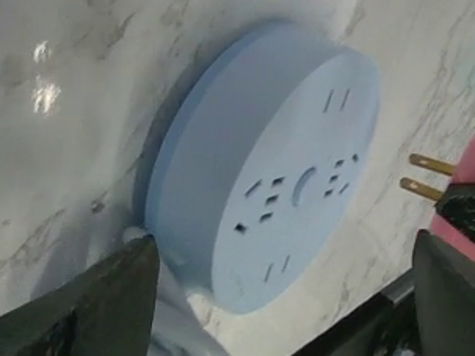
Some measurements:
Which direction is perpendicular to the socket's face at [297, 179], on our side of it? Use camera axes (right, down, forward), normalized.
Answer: x=0.76, y=0.43, z=-0.49
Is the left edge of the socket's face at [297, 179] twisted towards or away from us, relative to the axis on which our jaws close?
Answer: Towards.
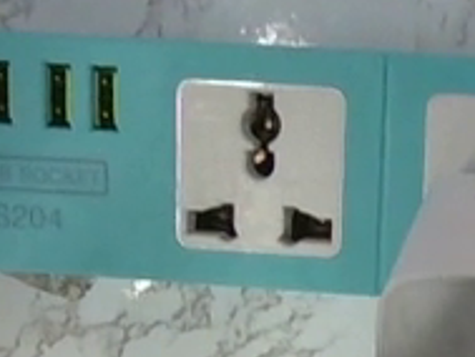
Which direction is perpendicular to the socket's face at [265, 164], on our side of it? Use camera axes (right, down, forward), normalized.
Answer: x=-0.31, y=0.10, z=-0.94
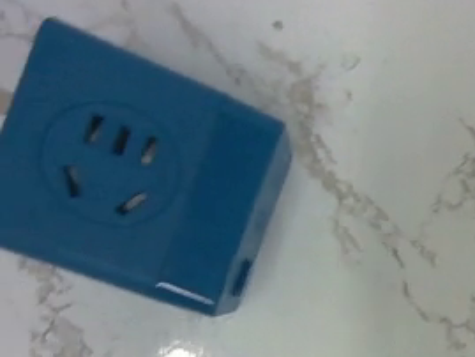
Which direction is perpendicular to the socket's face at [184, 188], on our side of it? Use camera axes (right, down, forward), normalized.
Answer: x=-0.06, y=-0.14, z=-0.99
